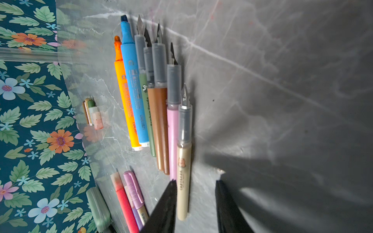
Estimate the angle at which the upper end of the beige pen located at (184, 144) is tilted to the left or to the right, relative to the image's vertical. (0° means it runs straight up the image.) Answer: Right by 2°
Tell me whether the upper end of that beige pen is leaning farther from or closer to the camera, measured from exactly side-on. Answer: Closer
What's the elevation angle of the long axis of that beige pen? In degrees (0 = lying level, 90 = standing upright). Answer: 1°
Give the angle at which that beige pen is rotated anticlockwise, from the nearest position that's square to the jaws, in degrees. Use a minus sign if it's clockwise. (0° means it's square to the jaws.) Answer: -3
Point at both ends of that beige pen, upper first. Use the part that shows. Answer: (186, 83) and (182, 220)
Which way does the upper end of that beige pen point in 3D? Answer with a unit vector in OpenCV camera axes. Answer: [0.03, -0.94, -0.34]
